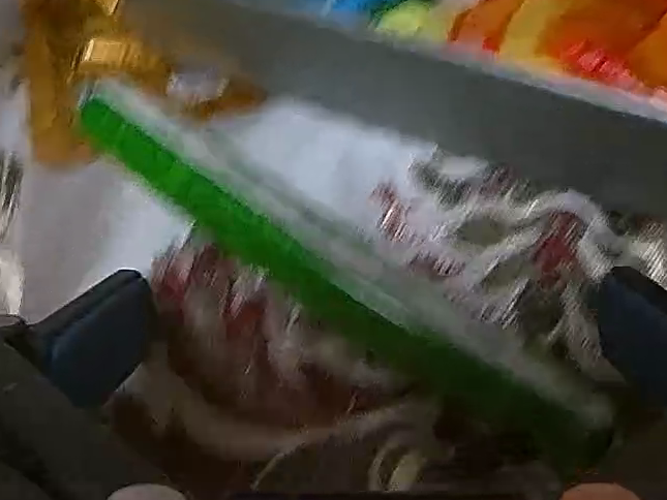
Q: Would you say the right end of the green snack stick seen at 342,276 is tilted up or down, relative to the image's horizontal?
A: down
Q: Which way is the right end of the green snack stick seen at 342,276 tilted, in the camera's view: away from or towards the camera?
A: towards
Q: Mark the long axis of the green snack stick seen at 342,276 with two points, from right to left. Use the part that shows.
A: 610,441 and 83,93
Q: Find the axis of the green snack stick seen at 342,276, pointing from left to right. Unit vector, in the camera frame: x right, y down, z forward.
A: [0.80, 0.53, -0.28]
